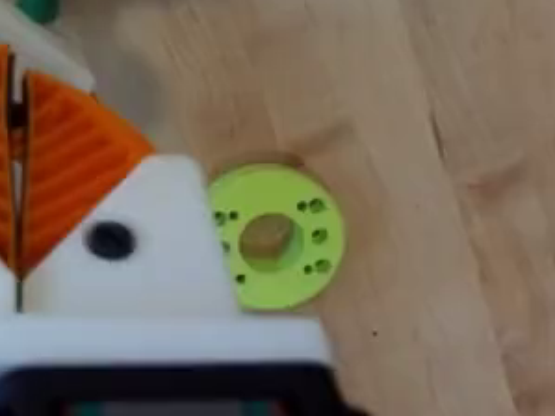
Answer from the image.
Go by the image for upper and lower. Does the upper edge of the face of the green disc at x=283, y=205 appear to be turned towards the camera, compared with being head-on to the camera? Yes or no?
Yes
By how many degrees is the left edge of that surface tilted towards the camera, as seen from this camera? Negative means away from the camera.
19
